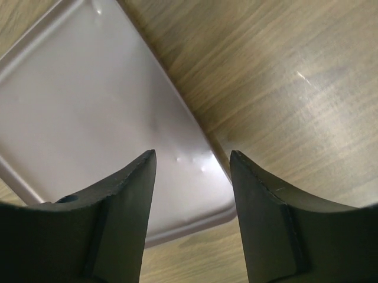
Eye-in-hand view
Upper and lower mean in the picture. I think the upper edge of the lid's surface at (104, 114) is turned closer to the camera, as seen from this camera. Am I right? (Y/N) Y
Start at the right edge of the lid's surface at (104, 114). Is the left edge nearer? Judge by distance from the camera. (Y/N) N
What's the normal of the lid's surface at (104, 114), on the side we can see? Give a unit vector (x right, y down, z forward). [-0.21, 0.35, -0.91]
